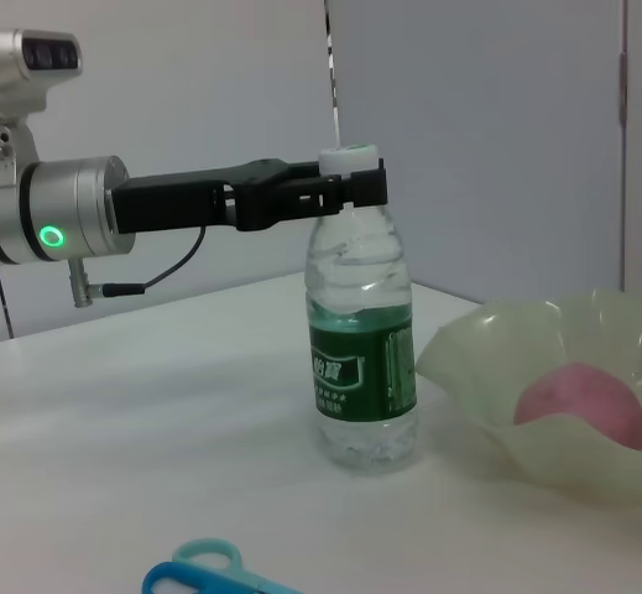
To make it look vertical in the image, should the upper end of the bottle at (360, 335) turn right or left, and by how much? turn it right by 5°
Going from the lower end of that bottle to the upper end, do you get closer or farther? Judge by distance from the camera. closer
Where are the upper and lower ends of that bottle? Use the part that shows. (348, 204) and (373, 469)
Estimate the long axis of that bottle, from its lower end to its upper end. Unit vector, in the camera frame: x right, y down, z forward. (-0.10, -0.97, -0.23)
